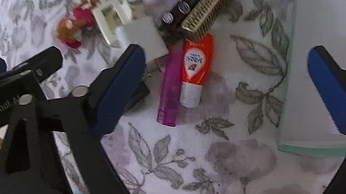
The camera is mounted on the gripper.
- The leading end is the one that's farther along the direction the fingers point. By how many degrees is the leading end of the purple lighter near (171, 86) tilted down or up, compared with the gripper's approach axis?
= Up by 47 deg
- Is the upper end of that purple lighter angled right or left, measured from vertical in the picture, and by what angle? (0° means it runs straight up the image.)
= Right by 8 deg
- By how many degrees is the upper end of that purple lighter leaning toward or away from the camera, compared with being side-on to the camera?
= Toward the camera by 1 deg
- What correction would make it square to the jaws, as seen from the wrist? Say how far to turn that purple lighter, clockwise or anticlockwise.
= Turn it anticlockwise by 7 deg
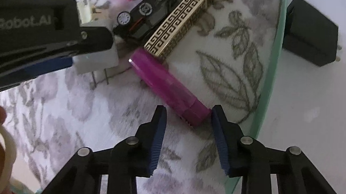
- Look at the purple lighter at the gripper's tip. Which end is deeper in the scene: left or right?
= The left end
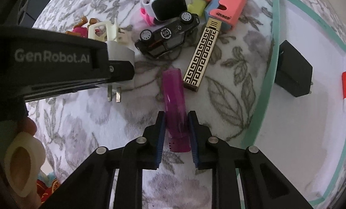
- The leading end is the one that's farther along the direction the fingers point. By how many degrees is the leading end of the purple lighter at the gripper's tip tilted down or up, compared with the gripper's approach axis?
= Up by 60 deg
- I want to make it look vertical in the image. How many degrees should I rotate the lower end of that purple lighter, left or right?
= Turn it left by 8 deg
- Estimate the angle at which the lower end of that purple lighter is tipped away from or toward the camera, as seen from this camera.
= Toward the camera by 2 deg
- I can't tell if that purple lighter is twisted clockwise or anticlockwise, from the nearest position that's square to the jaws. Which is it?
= Anticlockwise
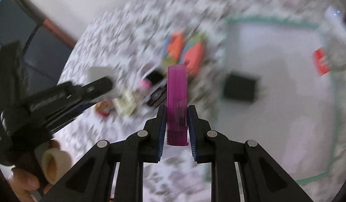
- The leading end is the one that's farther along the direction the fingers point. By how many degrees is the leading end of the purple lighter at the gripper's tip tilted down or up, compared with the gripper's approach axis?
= Up by 58 deg
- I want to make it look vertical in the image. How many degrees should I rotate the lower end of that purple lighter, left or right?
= Turn it right by 1 deg
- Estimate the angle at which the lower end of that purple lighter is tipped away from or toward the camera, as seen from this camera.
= Toward the camera by 4 deg
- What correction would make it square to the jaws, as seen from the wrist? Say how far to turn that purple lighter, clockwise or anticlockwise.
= Turn it anticlockwise by 1 deg
